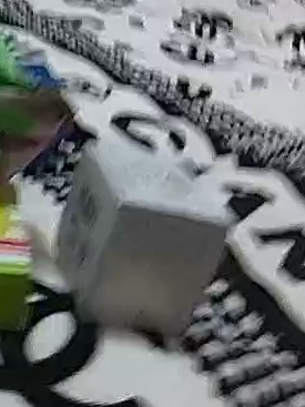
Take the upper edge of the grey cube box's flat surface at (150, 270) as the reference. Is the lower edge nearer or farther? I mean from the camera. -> farther
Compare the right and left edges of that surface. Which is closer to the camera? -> the left edge
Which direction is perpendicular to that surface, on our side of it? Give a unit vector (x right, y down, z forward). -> x=0.34, y=0.39, z=-0.85
